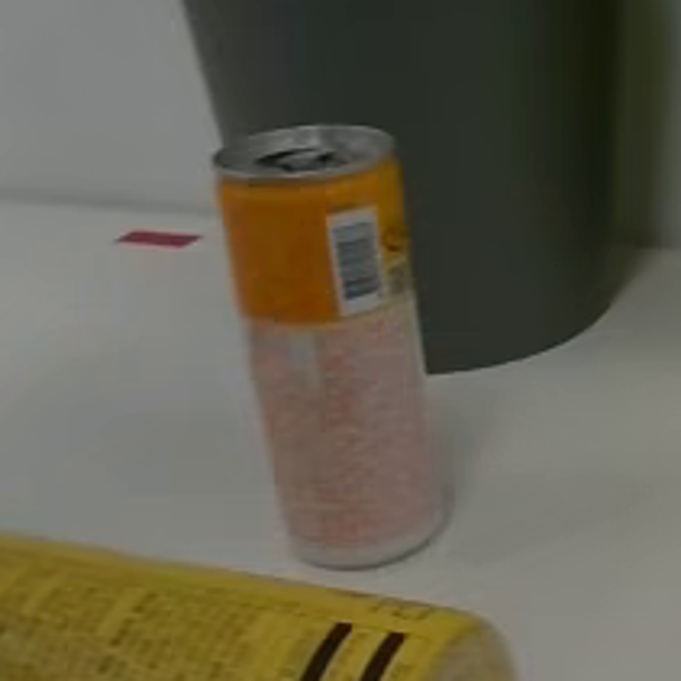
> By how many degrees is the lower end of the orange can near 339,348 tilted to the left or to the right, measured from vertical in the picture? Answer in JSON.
{"direction": "right", "degrees": 10}
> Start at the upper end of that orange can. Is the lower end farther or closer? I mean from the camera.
Farther.
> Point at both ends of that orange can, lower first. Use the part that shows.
377,564 and 300,127
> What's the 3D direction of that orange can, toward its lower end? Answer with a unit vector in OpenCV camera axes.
(0.15, 0.90, 0.40)
